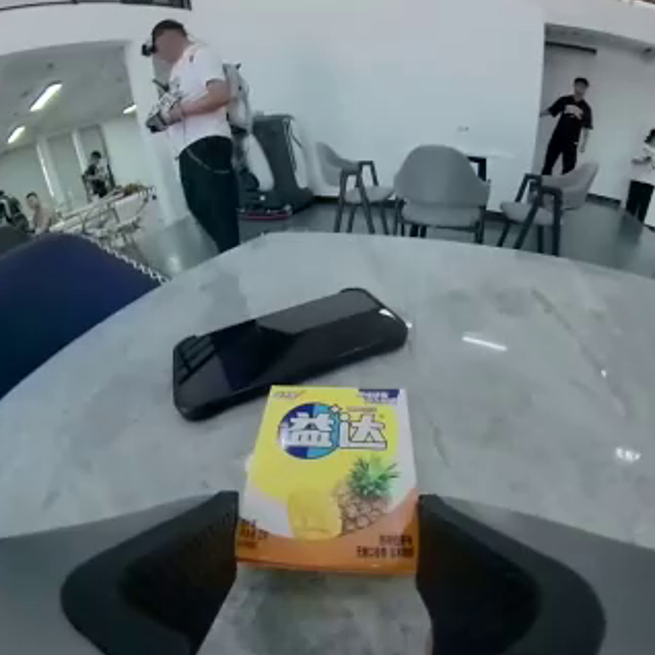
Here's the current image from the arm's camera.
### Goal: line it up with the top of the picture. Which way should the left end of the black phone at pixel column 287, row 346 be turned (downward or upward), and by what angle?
turn it 18 degrees up

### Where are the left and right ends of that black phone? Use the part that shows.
column 167, row 385 and column 403, row 310

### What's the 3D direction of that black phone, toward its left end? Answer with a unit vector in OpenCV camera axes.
[-0.92, 0.29, -0.25]

